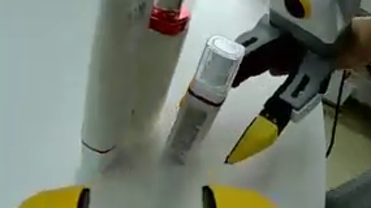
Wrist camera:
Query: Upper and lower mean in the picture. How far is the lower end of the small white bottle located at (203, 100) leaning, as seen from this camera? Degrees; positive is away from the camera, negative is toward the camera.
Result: 36
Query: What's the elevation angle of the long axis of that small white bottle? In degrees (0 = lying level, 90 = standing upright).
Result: 88°.
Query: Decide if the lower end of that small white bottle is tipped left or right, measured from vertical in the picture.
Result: Left.
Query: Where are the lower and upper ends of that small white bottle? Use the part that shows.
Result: (174, 160) and (229, 39)
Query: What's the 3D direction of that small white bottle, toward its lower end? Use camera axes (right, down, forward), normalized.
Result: (-0.31, 0.75, 0.59)
